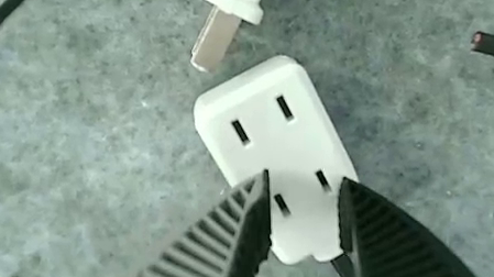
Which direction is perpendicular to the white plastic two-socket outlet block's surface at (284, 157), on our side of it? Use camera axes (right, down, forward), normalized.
x=-0.04, y=0.30, z=-0.95
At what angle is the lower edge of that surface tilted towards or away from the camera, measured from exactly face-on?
20° away
